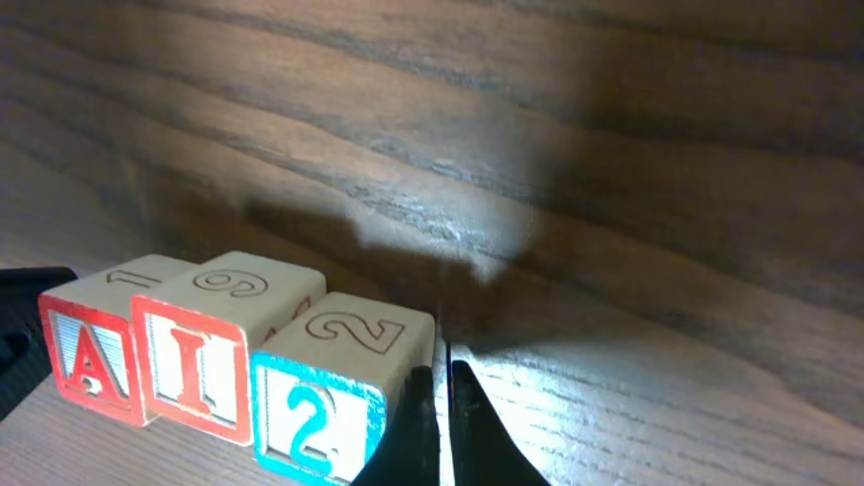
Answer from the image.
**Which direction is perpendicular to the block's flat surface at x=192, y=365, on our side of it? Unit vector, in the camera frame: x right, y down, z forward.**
(-0.29, 0.24, -0.92)

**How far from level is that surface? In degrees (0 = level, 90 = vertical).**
2 degrees

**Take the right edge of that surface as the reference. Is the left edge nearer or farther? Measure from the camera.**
farther

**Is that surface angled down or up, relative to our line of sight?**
down

